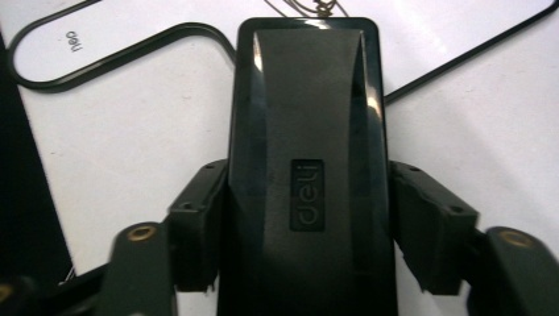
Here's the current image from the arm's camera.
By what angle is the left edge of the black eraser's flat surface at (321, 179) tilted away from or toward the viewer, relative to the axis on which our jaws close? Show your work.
Normal (right, down, forward): (-0.05, -0.26, -0.96)
Line between the fingertips: (1.00, 0.01, 0.01)
Result: Away by 3 degrees.
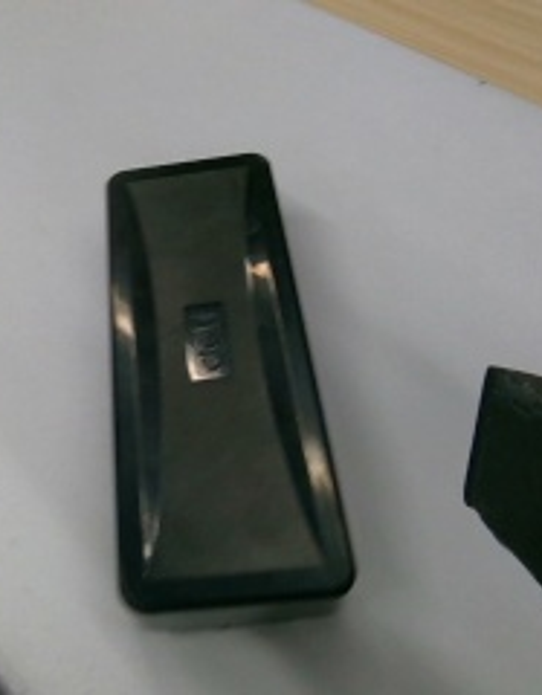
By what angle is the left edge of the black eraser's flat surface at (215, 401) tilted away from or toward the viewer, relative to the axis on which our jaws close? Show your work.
Normal (right, down, forward): (0.04, -0.46, -0.89)
Line between the fingertips: (0.98, 0.01, 0.19)
Result: Away by 8 degrees.
